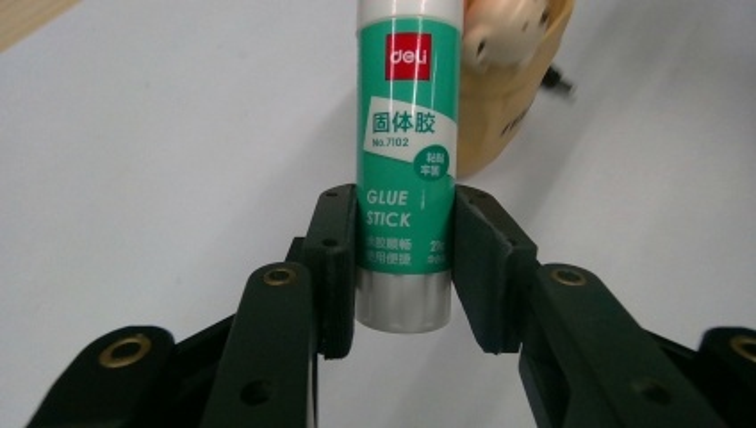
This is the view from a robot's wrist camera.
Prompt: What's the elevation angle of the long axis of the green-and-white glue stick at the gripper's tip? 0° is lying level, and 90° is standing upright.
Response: 33 deg.

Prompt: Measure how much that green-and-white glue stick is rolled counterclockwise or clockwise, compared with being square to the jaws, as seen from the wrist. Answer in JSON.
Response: {"direction": "clockwise", "degrees": 3}

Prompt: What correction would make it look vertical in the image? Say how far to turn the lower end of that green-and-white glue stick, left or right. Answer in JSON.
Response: {"turn": "right", "degrees": 3}

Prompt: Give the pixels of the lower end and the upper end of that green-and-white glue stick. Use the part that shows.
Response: [397, 332] and [415, 0]

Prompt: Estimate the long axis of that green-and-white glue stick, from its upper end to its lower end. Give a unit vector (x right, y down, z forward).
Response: x=-0.04, y=0.99, z=0.14

